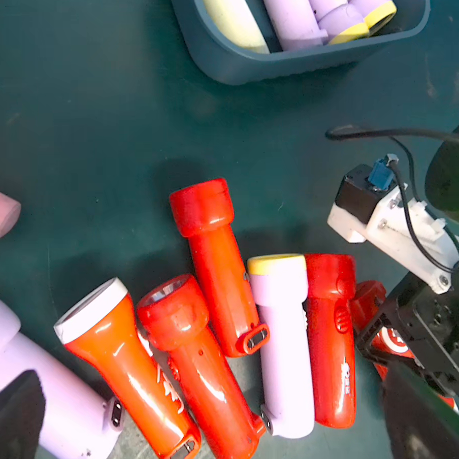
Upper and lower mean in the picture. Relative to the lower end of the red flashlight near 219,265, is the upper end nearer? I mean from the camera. yep
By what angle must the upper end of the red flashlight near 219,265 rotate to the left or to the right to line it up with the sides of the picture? turn it right by 17°
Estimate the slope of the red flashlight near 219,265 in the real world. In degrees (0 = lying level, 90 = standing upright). 3°
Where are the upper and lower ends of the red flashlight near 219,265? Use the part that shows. 194,184 and 247,355
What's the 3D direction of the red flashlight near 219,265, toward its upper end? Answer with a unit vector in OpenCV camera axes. x=-0.31, y=-0.94, z=-0.13
